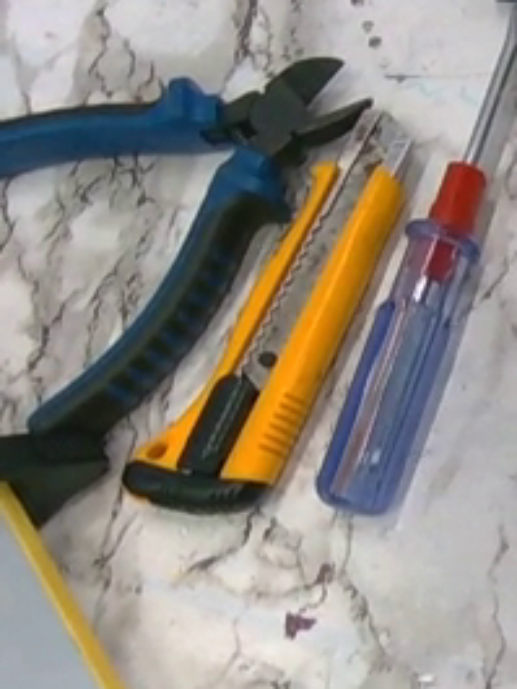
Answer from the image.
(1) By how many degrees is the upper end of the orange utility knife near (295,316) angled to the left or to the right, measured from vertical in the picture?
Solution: 26° right.
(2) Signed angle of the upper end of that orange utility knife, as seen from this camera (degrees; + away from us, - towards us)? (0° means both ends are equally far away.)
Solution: 16
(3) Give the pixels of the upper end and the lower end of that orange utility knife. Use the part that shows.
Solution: (393,120) and (195,519)
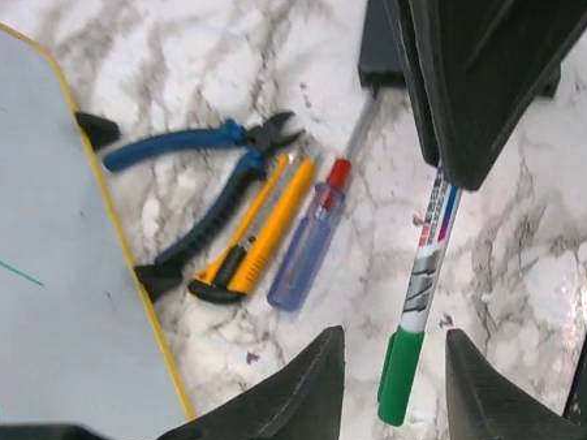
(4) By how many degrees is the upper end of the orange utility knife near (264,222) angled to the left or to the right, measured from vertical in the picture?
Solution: 30° right.
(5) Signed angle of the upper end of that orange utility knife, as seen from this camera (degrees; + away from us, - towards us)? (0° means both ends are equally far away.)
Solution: 17
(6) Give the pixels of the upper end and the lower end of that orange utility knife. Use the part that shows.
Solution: (313,139) and (215,307)
